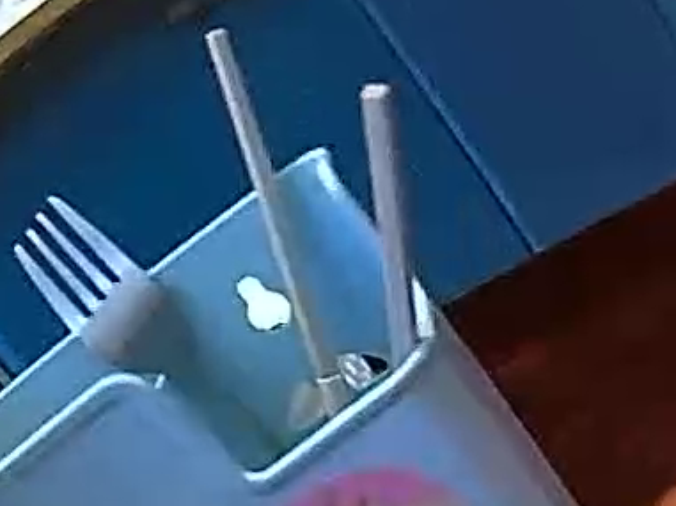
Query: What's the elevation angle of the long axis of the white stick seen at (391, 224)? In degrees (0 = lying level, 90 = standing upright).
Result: 54°.
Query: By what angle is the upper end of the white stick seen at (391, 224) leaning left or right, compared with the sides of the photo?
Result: Left by 7°.
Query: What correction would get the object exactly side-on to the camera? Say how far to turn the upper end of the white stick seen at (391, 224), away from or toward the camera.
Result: Turn it away from the camera by 39°.
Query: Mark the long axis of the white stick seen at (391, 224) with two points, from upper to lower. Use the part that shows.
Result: (374, 83) and (407, 365)
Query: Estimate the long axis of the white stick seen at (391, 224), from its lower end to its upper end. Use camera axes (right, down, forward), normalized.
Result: [-0.12, -0.76, -0.64]
